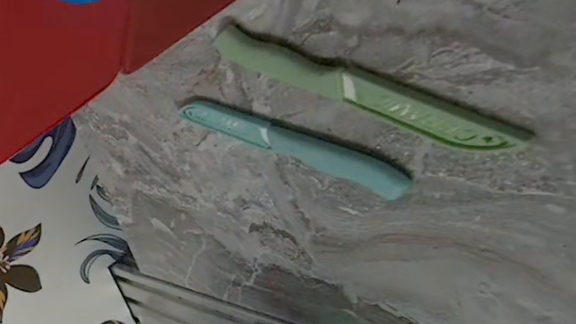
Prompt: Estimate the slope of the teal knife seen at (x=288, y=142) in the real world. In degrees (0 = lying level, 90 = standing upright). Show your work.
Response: Ends: left (x=184, y=103); right (x=410, y=186)
Axis, right to left (right, down, forward): (-0.73, -0.38, 0.57)
Up: (-0.65, 0.48, -0.58)
Result: 2 degrees

